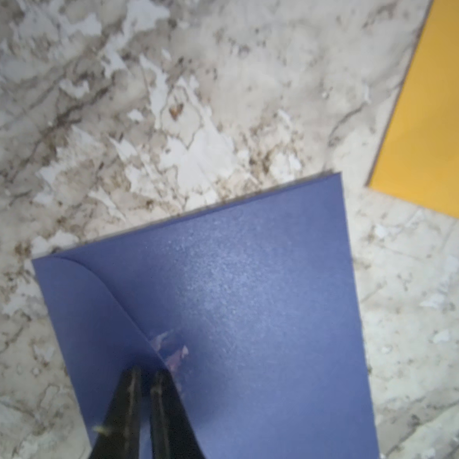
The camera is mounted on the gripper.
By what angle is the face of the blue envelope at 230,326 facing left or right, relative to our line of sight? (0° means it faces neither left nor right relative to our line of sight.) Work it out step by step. Normal (right, down, forward): [0.35, 0.13, -0.93]
Result: right by 22 deg
